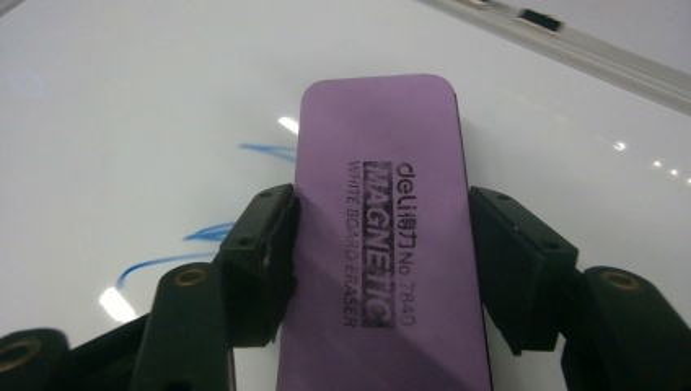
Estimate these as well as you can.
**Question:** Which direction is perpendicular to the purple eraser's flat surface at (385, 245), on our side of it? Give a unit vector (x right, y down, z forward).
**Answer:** [-0.11, -0.32, -0.94]

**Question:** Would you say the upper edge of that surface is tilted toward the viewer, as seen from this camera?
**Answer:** no

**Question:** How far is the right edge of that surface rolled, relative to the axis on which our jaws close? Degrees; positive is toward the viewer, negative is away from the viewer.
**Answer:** 7

